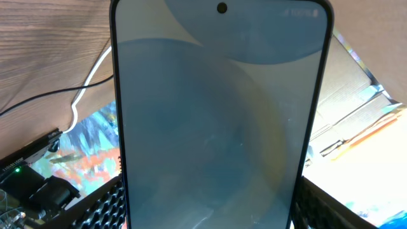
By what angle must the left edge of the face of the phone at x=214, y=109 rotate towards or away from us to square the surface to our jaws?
Turn it towards us by 1 deg
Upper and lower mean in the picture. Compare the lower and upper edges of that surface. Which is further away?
The lower edge
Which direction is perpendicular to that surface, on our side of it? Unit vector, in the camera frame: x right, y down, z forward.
[-0.03, 0.29, -0.96]
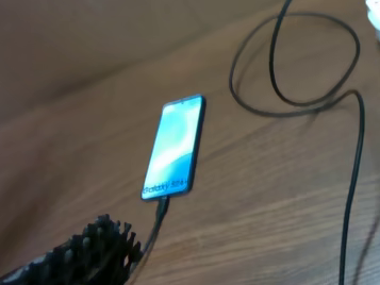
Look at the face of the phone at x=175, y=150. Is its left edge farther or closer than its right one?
Farther
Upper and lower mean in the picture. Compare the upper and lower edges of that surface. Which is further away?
The upper edge
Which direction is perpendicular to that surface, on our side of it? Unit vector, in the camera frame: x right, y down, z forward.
[-0.58, -0.50, -0.65]
